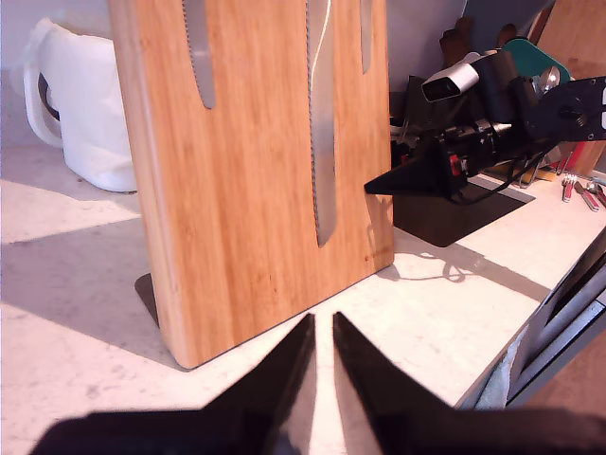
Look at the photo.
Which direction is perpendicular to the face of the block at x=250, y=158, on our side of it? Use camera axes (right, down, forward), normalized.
[0.76, 0.10, -0.64]
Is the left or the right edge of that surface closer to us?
Left
